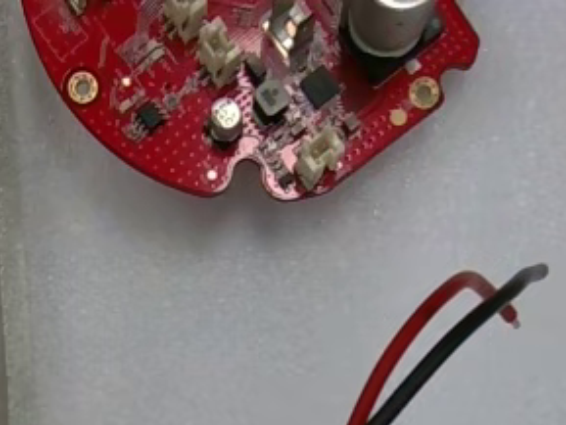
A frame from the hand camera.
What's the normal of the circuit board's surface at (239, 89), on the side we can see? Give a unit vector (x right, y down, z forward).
(0.09, -0.36, -0.93)
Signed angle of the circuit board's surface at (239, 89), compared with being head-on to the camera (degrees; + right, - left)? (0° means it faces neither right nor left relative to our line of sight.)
3
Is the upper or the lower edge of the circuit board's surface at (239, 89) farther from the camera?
Upper.
